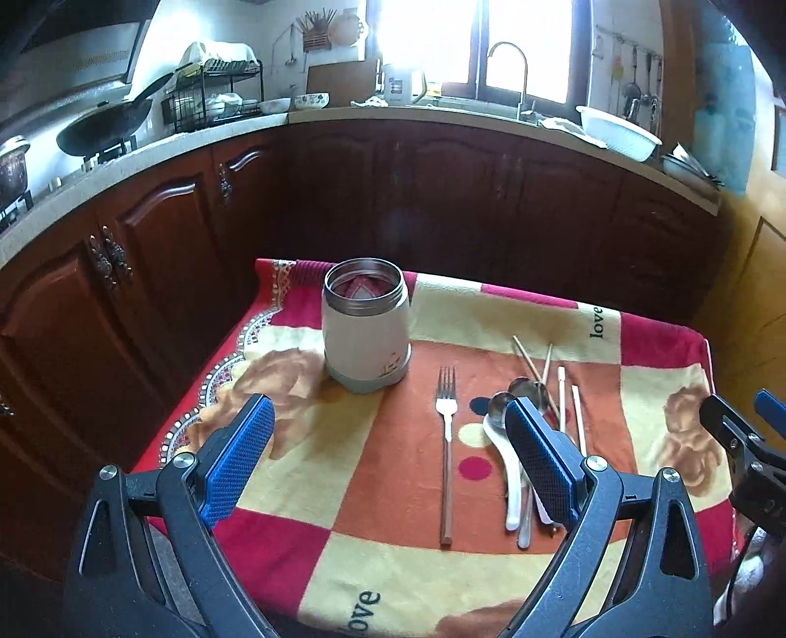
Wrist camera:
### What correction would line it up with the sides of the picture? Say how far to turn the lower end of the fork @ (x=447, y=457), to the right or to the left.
0 degrees

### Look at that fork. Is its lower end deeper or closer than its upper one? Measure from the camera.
Closer

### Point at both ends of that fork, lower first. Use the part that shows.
(x=445, y=546) and (x=445, y=366)

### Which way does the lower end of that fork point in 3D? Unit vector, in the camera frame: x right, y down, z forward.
x=-0.09, y=0.62, z=-0.78

